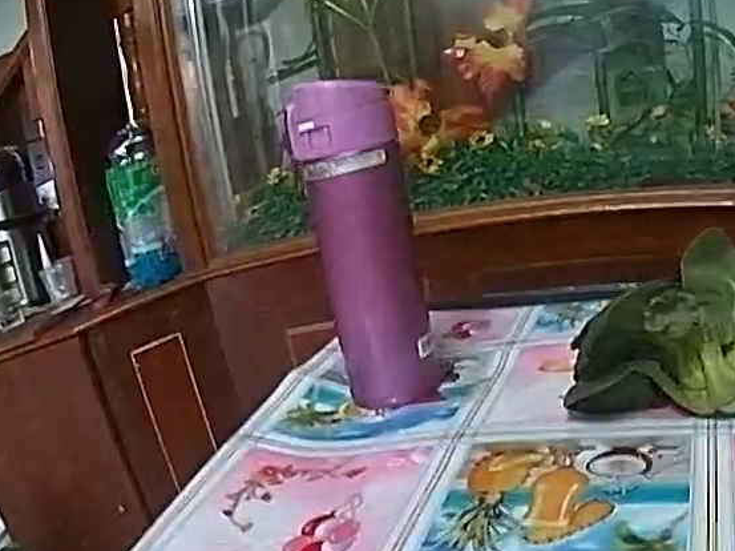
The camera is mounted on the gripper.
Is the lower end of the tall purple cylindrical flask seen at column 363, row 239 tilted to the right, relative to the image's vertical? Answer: yes
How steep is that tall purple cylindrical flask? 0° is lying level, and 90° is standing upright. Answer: 89°
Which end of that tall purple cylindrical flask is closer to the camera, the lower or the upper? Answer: upper
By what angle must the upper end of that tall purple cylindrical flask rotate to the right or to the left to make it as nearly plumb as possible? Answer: 0°
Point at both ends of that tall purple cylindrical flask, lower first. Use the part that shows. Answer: column 398, row 407 and column 336, row 73
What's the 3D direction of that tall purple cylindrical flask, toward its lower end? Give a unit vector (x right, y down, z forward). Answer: [0.21, 0.95, 0.22]
